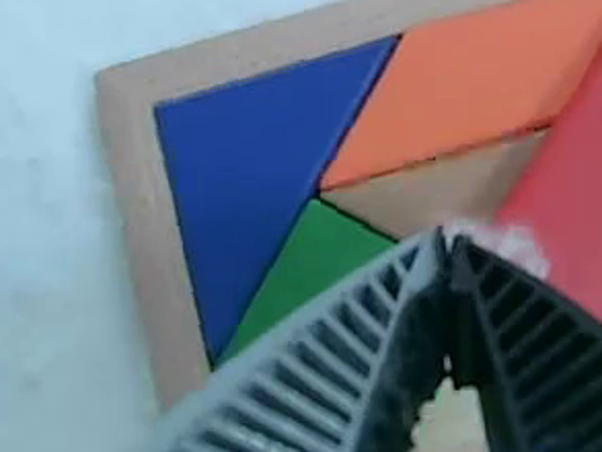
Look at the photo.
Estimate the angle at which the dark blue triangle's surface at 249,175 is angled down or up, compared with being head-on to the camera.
6° up
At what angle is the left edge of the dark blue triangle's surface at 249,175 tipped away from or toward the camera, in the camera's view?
14° away
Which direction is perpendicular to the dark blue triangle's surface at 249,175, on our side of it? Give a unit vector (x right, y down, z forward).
[-0.18, -0.04, -0.98]
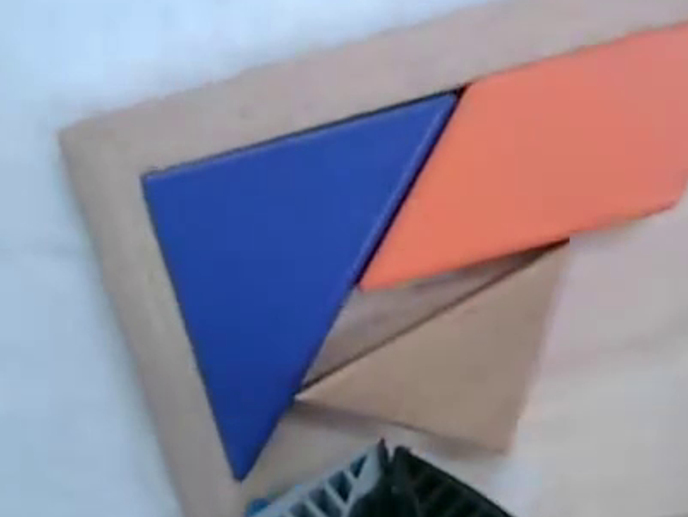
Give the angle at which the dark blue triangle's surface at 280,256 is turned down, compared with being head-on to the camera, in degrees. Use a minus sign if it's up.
8
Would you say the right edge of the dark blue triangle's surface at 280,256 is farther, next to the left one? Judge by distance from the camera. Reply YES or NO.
NO
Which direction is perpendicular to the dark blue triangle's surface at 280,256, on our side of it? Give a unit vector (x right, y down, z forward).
[-0.08, 0.15, -0.99]
